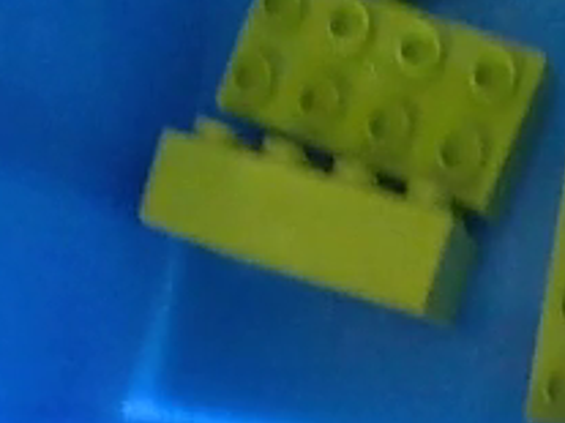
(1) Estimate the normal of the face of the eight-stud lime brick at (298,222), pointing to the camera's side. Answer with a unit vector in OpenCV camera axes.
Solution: [-0.33, -0.17, -0.93]
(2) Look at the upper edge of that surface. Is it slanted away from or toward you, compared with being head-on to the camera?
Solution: Away.
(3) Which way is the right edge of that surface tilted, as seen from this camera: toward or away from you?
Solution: Toward.
